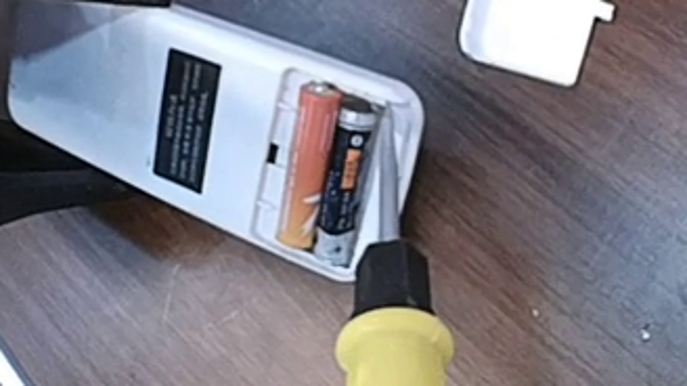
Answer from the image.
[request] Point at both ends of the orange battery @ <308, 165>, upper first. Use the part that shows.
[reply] <324, 82> and <293, 248>
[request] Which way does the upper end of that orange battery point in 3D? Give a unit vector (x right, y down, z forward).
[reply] [0.18, -0.88, -0.43]
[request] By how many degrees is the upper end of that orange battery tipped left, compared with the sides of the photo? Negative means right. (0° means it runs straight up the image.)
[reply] -10
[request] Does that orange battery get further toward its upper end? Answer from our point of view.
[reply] No.
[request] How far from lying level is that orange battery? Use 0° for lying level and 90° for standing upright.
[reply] 27°.
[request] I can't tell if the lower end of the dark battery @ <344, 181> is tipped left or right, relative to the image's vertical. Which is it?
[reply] Left.
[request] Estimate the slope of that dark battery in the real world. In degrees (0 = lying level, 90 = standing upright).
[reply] 27°.
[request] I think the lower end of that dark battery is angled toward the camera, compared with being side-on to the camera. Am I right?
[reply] No.
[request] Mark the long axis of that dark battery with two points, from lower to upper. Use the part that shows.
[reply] <330, 265> and <359, 97>
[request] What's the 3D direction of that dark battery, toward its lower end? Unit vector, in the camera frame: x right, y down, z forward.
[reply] [-0.16, 0.90, 0.41]
